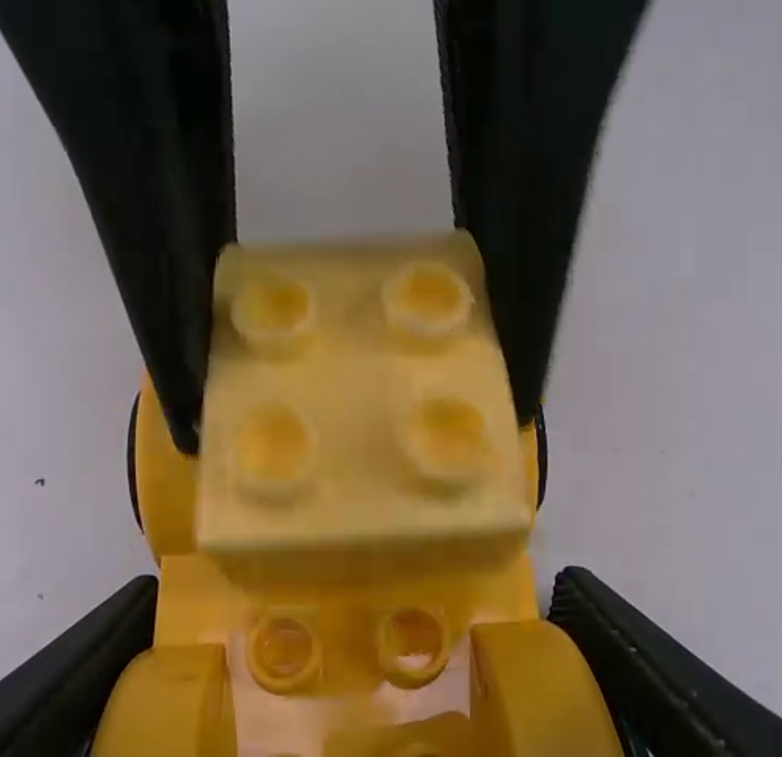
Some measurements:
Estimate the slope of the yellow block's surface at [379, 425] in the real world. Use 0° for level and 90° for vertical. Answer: 10°
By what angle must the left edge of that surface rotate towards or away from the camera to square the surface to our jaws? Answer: turn it towards the camera by 1°
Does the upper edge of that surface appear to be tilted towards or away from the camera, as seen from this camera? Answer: away
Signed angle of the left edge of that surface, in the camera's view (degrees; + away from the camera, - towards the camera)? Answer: -1
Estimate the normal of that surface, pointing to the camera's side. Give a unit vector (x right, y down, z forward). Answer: x=0.03, y=-0.36, z=-0.93
